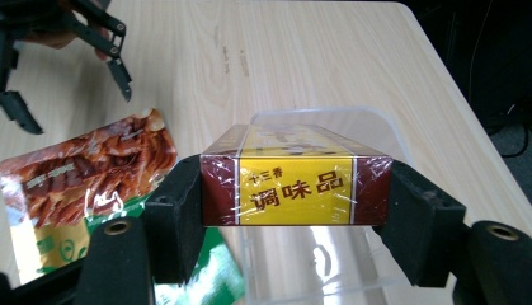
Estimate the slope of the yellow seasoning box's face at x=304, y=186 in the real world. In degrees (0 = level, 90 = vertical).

39°

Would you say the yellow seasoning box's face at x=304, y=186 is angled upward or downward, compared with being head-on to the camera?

downward

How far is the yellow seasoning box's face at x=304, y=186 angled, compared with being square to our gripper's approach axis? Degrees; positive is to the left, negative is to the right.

-1

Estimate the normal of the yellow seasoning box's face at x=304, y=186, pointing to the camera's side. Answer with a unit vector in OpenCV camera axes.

x=0.04, y=0.18, z=-0.98

